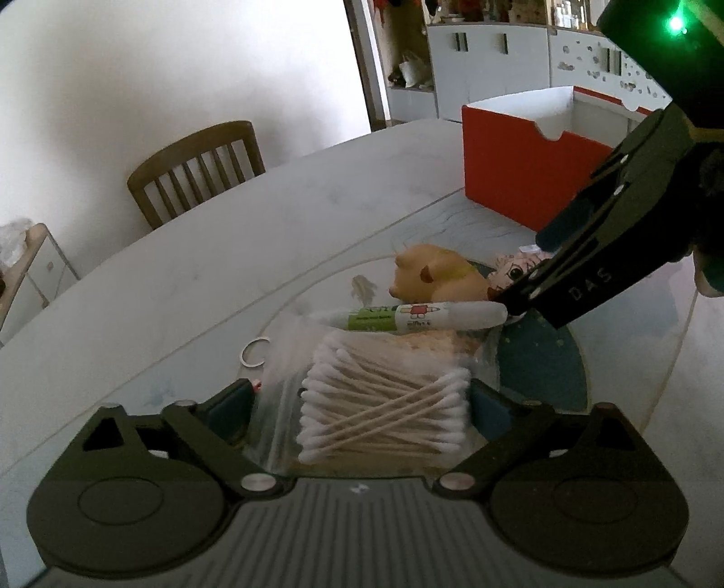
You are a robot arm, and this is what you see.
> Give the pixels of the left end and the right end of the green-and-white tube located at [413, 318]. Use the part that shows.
[317, 322] and [507, 314]
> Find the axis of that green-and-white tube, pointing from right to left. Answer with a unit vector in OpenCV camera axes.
[-0.88, 0.07, 0.46]
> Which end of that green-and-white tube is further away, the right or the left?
Left.
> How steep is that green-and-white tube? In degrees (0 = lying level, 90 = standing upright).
12 degrees.
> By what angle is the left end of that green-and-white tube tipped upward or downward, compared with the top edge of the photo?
Down by 2 degrees.
